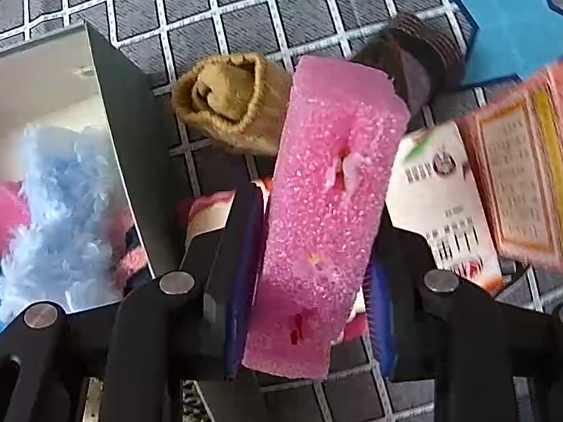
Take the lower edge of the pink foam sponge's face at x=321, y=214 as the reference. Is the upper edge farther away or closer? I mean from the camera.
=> closer
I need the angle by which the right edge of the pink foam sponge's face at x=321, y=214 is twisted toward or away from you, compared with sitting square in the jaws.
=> 3° toward me
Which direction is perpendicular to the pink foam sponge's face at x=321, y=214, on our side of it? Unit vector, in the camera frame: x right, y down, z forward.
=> [-0.10, 0.43, -0.90]
